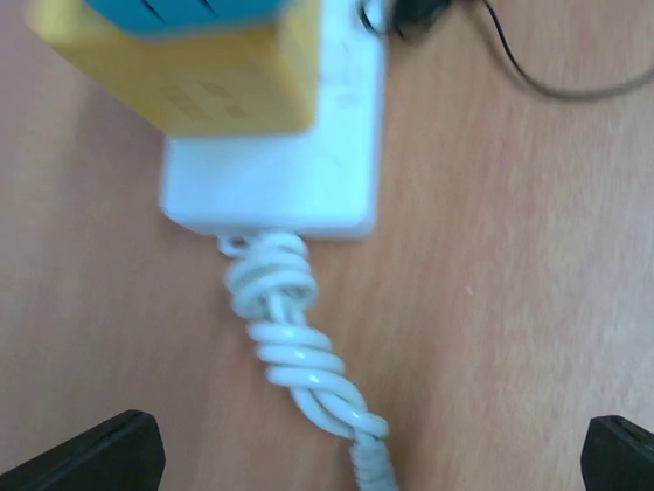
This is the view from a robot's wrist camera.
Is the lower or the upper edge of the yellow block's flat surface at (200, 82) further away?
The lower edge.
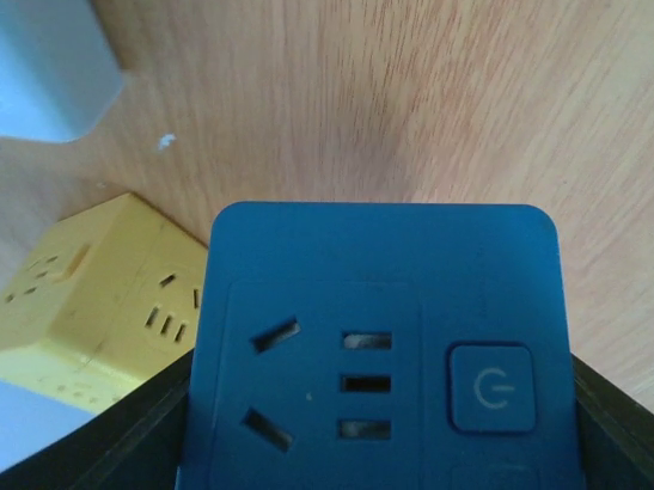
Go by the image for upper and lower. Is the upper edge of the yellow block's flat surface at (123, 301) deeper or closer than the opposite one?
Deeper.
